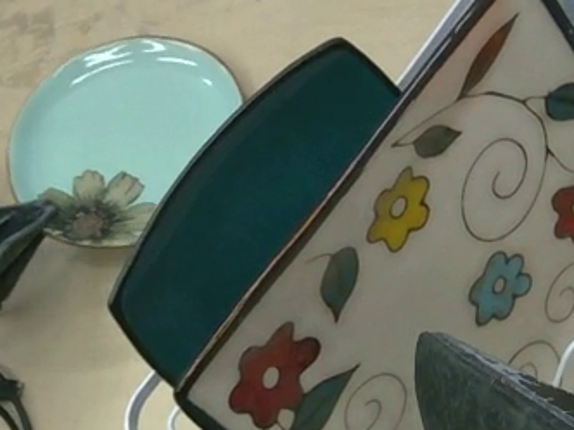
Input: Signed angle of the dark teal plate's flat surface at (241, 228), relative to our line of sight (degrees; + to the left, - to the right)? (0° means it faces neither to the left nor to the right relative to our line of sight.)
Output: -32
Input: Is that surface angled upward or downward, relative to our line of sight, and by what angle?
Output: 20 deg down
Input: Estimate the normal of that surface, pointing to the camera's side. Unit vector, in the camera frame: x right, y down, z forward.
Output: [0.56, 0.27, -0.78]
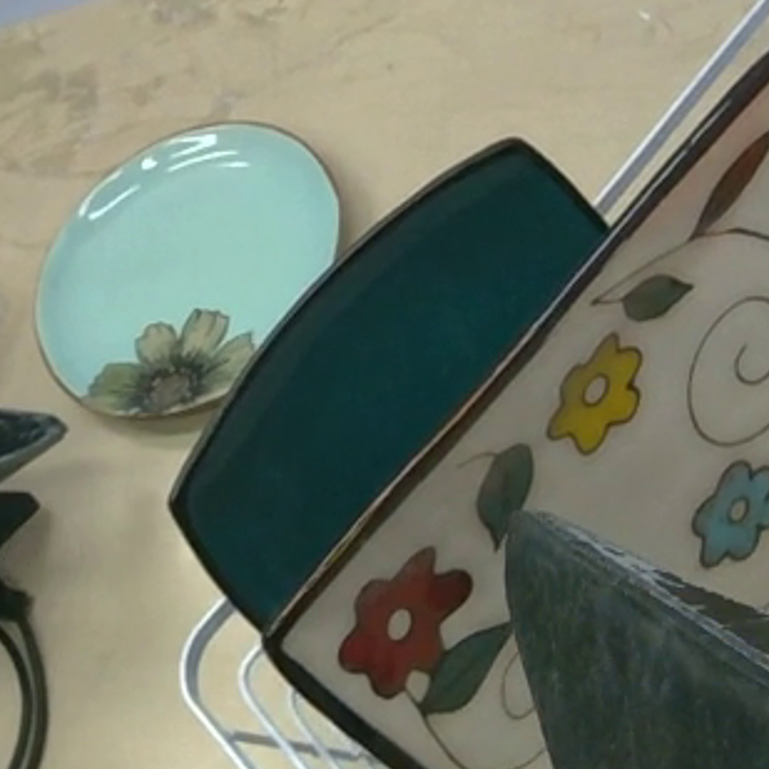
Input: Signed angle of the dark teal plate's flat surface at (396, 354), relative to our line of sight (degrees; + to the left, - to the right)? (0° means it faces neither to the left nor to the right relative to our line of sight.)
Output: -33
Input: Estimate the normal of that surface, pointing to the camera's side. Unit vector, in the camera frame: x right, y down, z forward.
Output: [0.51, 0.33, -0.79]
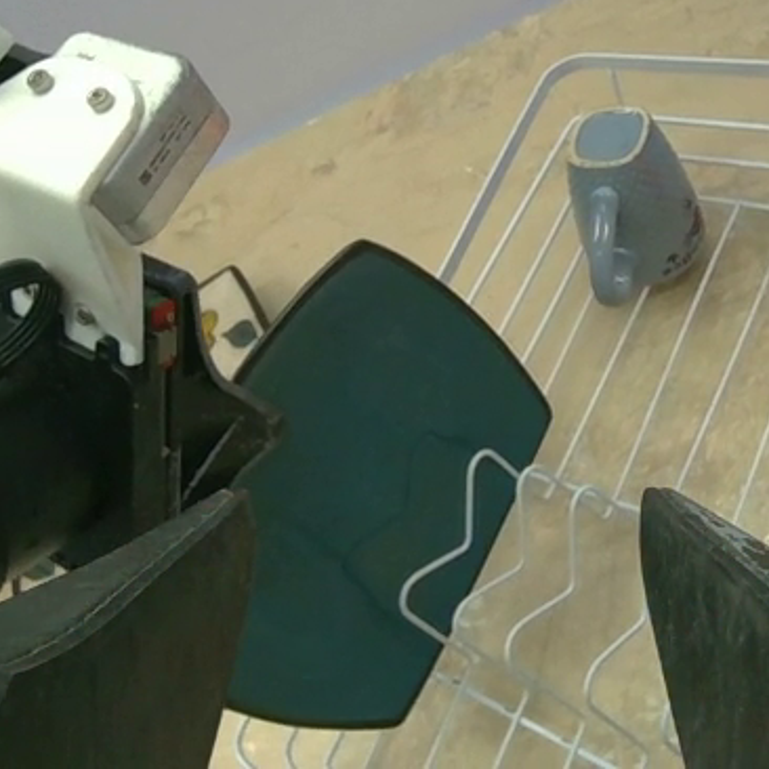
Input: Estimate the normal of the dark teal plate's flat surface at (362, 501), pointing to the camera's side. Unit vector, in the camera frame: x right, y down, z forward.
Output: [0.56, 0.08, -0.83]
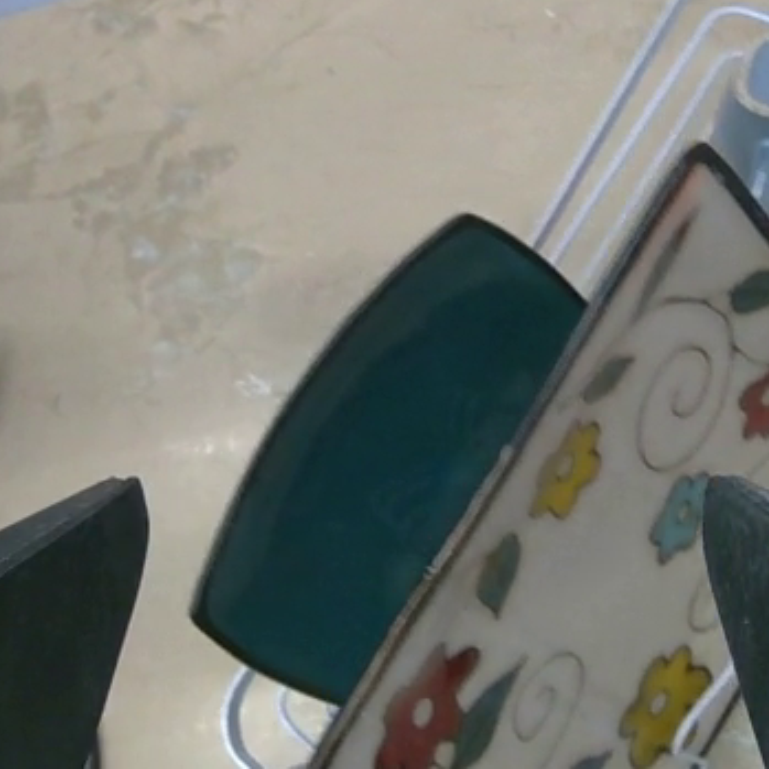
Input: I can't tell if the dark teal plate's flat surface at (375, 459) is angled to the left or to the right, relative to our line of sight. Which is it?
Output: right
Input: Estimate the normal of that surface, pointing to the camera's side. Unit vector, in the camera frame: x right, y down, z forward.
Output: [0.60, 0.35, -0.72]
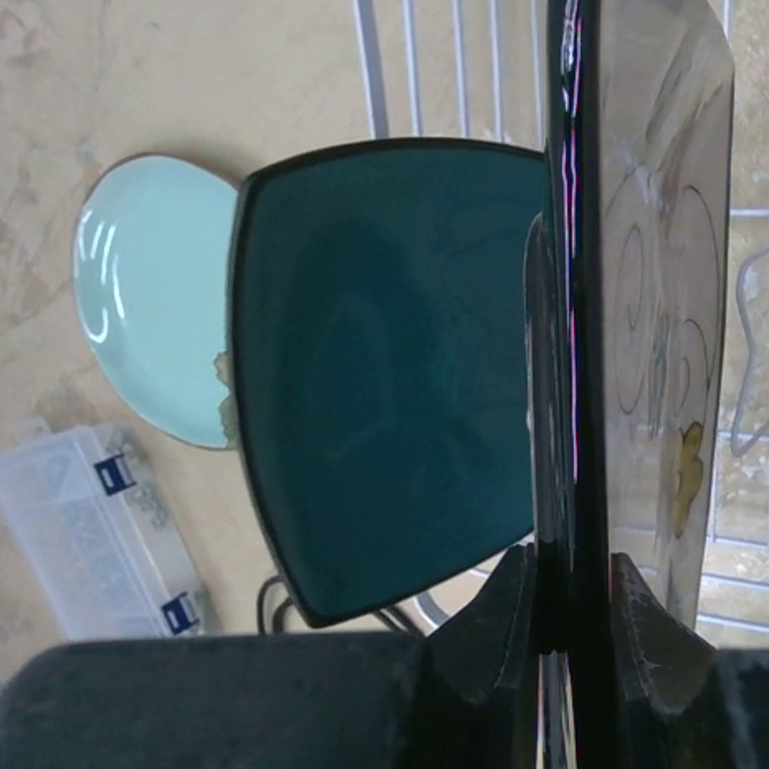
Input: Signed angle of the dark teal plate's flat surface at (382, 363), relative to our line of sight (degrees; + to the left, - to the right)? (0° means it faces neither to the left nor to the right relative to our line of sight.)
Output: -35
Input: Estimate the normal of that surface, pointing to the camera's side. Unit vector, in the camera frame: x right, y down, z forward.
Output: [0.57, 0.15, -0.81]
